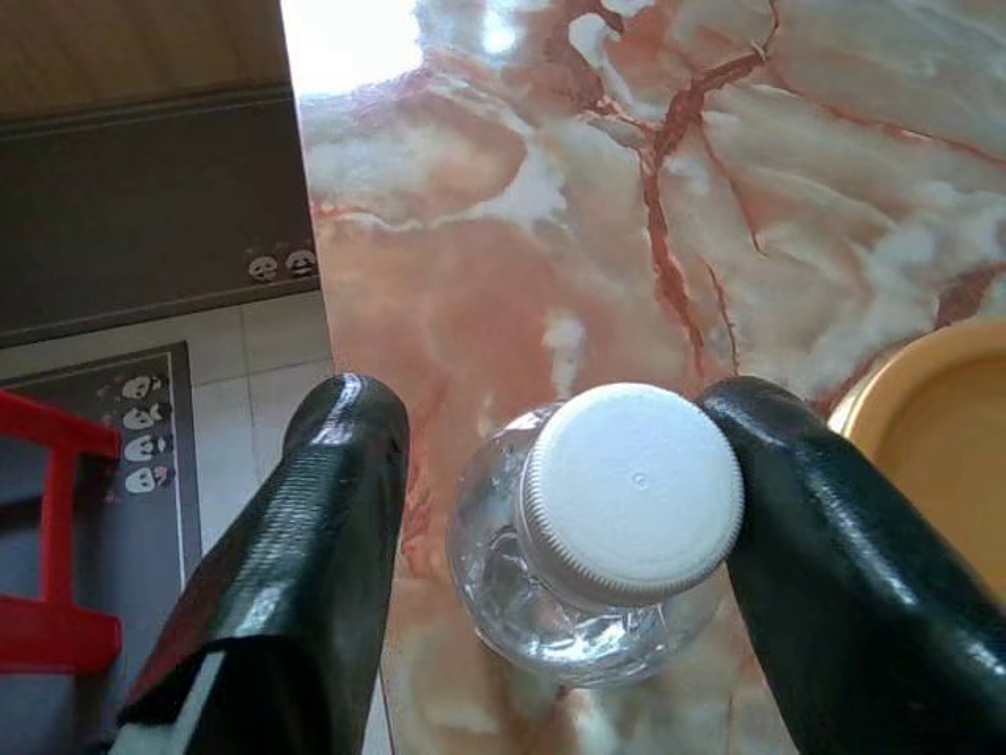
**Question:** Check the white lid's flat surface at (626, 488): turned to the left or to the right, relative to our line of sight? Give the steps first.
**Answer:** Normal (right, down, forward): [0.08, -0.41, -0.91]
Result: Right

